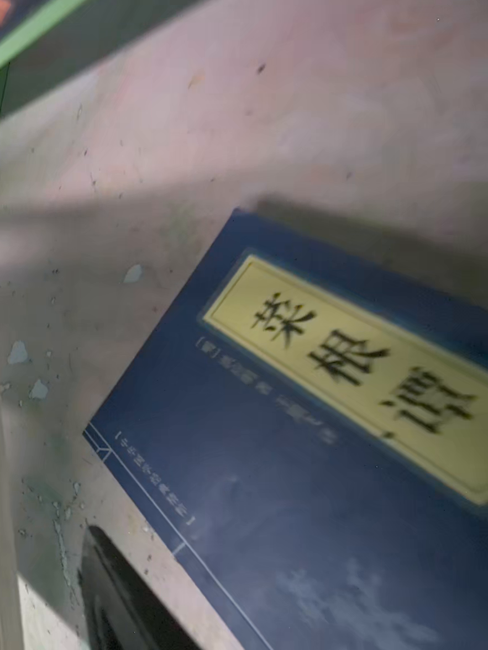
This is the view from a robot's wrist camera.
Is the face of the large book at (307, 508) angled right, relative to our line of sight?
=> no
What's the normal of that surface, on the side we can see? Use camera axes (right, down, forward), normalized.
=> [-0.23, -0.15, -0.96]
